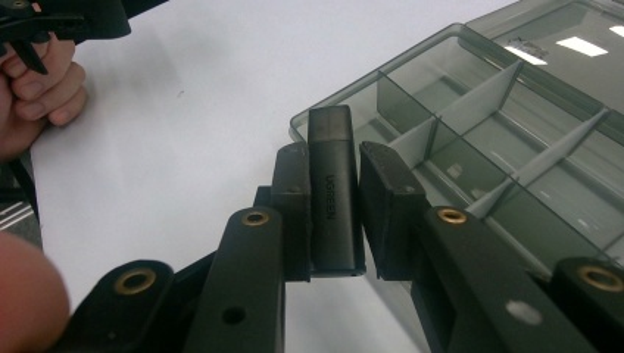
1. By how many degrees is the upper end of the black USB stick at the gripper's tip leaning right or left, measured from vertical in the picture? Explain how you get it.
Ends: upper (x=329, y=106); lower (x=340, y=275)
Result: Left by 4 degrees.
